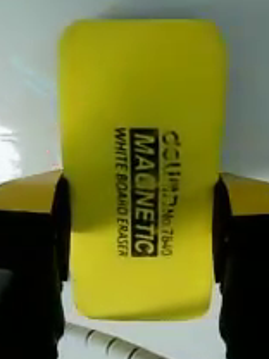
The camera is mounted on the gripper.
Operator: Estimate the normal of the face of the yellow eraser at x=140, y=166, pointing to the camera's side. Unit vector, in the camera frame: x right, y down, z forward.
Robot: (-0.04, 0.36, -0.93)
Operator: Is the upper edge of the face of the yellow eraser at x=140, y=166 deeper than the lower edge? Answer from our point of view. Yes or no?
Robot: No.
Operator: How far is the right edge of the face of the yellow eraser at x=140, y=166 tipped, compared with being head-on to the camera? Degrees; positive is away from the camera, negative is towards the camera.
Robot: -2
